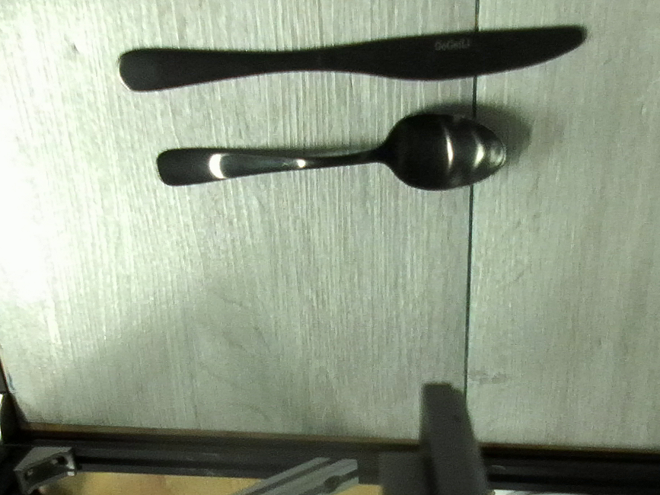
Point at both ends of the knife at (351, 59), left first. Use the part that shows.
(119, 70) and (584, 47)
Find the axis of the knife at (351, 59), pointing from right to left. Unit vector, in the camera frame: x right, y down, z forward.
(-0.98, 0.02, 0.20)
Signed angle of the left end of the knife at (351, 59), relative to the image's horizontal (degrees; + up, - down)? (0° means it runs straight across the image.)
-3
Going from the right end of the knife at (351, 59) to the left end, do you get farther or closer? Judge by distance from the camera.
Farther.
